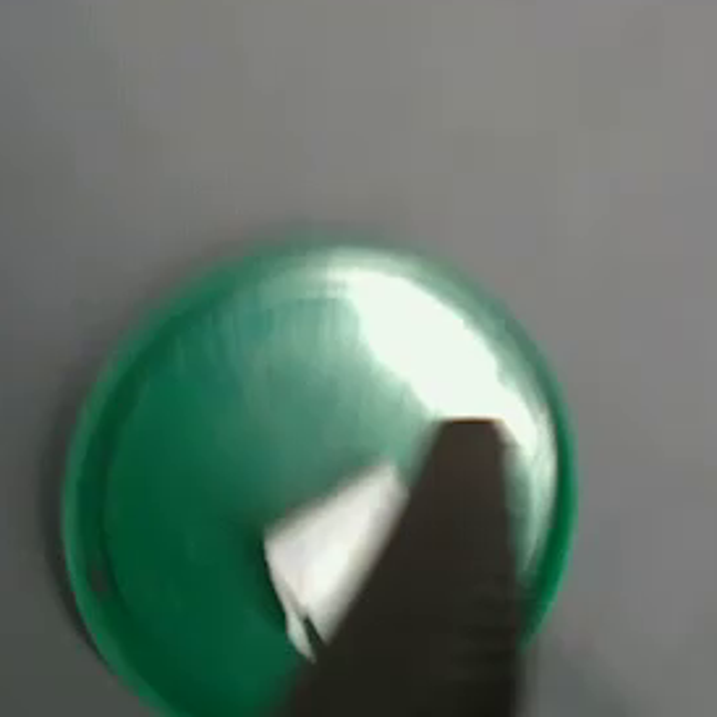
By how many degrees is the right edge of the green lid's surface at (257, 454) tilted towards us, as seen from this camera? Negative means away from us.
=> -1
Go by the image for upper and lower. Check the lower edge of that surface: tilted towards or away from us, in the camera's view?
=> Away.
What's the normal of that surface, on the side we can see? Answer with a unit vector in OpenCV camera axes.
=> (0.08, 0.16, -0.98)
